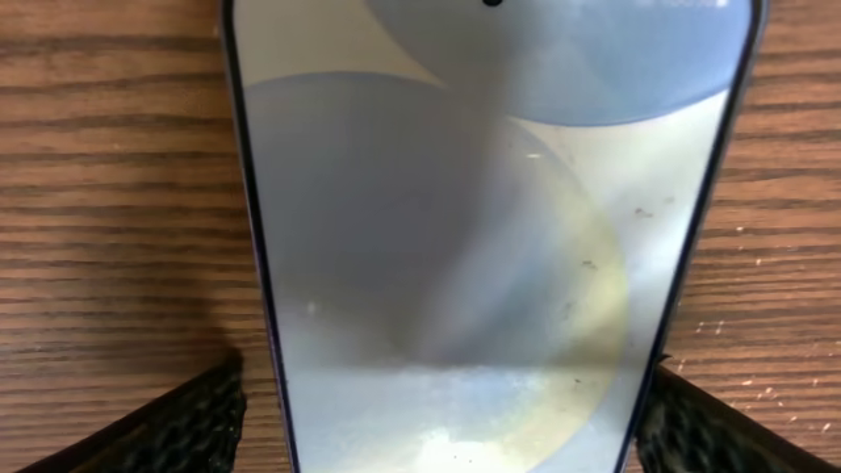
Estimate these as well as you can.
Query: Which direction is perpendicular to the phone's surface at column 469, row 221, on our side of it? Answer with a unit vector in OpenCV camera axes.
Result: (0.01, 0.41, -0.91)
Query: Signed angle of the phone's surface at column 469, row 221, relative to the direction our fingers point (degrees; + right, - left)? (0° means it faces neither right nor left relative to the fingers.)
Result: 1
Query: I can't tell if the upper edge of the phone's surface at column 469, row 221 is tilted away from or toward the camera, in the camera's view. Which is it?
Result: toward
